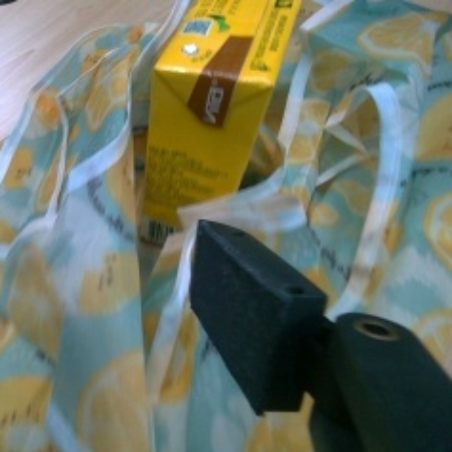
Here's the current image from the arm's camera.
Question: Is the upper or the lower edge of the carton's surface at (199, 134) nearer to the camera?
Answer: The upper edge

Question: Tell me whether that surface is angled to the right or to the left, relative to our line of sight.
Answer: To the left

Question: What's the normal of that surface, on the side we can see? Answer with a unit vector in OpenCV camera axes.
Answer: (-0.21, 0.72, -0.67)

